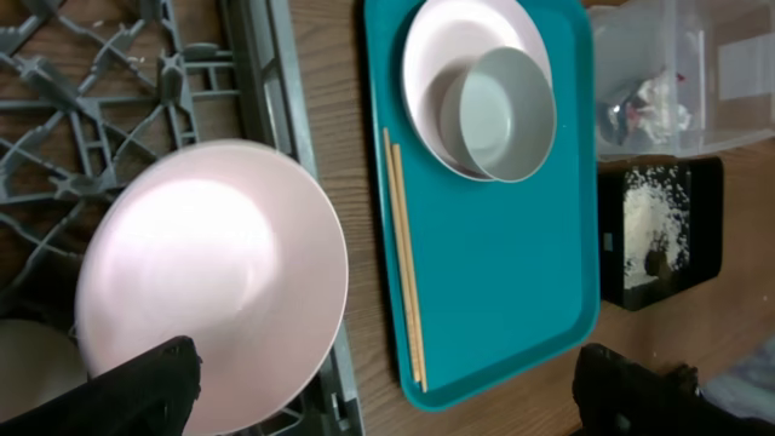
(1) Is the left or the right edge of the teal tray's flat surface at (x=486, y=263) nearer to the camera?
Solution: Left.
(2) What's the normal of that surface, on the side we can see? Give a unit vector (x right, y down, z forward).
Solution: x=0.50, y=0.06, z=-0.87
